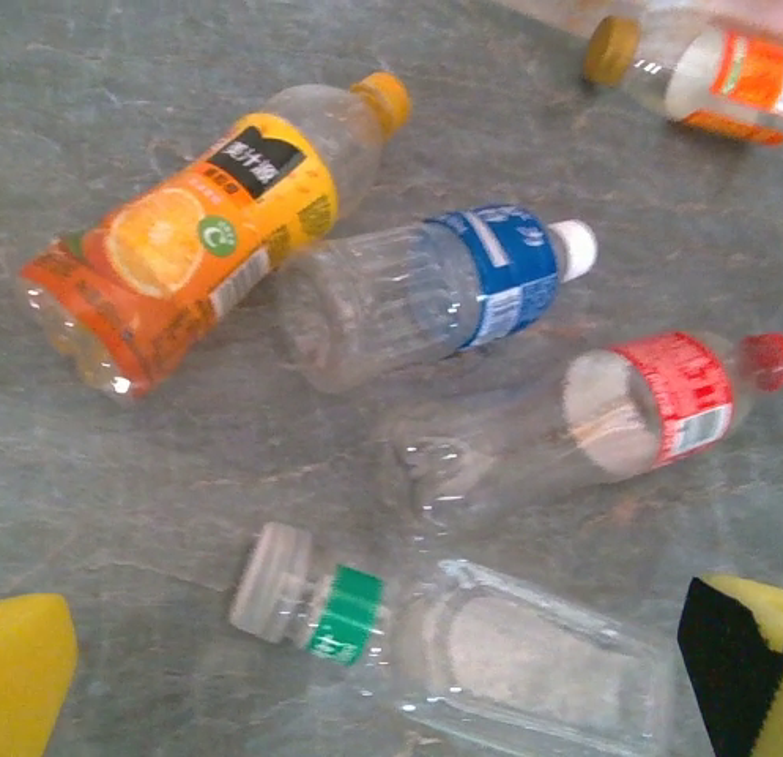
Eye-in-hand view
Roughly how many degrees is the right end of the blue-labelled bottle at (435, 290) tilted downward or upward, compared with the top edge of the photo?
Upward by 18 deg
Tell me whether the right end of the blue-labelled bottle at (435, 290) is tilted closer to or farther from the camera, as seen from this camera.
Farther from the camera
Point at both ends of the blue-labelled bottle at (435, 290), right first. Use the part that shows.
(595, 238) and (285, 338)
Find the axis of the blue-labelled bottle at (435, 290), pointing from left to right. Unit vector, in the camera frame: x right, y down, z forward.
x=0.86, y=-0.32, z=0.40
